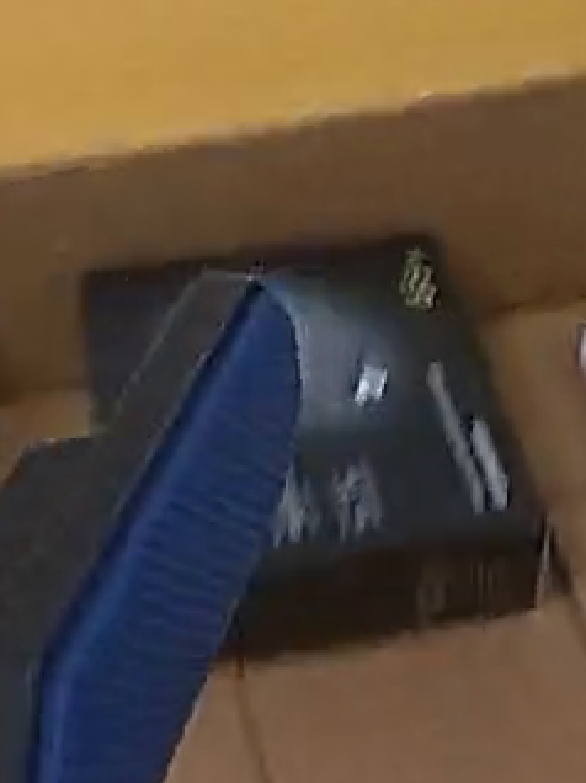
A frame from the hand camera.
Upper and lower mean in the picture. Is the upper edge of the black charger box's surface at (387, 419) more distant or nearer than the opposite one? more distant
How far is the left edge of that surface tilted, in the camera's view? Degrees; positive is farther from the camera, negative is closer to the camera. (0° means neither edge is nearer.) -2
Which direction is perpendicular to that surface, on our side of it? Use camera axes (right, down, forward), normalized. x=-0.01, y=-0.61, z=-0.79
